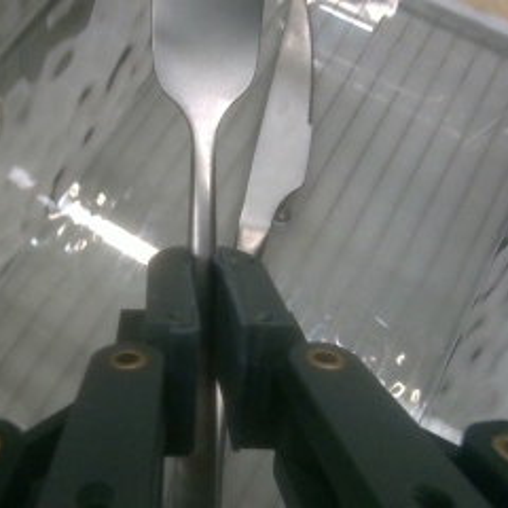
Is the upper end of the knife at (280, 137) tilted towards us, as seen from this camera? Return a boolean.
False
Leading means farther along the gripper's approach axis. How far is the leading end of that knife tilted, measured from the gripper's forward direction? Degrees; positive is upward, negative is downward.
53
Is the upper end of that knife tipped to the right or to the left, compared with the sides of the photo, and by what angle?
Right by 13 degrees
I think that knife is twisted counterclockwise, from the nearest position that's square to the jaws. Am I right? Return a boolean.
False
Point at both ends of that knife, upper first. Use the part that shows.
(310, 1) and (254, 255)
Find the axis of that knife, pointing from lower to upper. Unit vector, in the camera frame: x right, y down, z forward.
[0.20, -0.91, 0.37]
